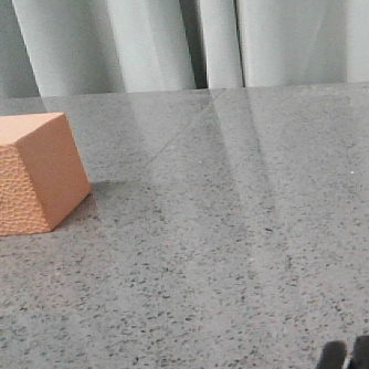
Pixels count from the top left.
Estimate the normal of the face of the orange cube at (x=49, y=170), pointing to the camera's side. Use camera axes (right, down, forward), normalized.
(0.92, -0.08, -0.37)
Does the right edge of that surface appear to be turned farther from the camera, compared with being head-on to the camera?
Yes.
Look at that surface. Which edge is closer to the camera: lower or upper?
Lower.
